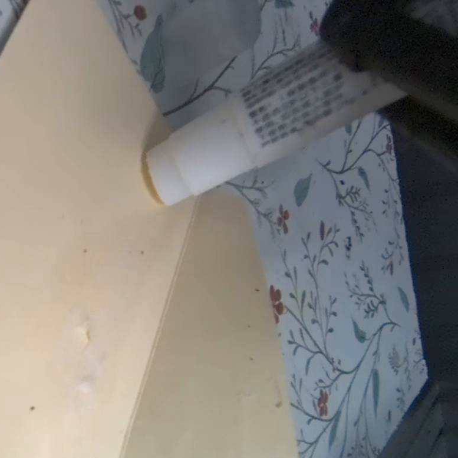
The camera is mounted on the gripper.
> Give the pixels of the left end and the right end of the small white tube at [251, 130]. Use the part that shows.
[151, 184] and [391, 55]
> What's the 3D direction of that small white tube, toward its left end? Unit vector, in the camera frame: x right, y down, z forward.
[-0.92, 0.36, 0.16]
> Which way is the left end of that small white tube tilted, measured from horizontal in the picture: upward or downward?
Down
